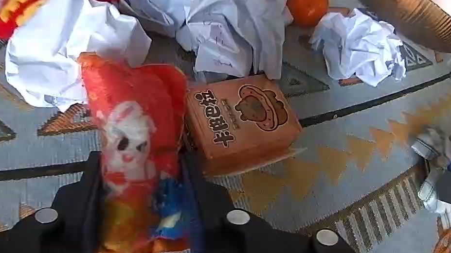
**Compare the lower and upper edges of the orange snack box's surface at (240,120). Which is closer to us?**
lower

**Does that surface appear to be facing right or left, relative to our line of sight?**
right

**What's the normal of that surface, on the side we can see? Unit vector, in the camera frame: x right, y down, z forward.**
[0.29, -0.47, -0.83]

